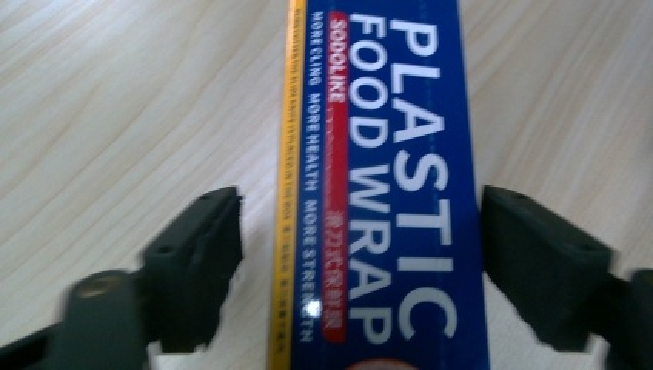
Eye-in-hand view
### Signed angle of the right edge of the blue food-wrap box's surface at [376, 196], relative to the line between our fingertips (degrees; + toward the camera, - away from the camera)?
-7

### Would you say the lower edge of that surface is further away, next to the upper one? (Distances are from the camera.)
No.

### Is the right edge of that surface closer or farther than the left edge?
Farther.

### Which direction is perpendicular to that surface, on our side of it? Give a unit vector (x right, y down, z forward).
(0.12, -0.24, -0.96)

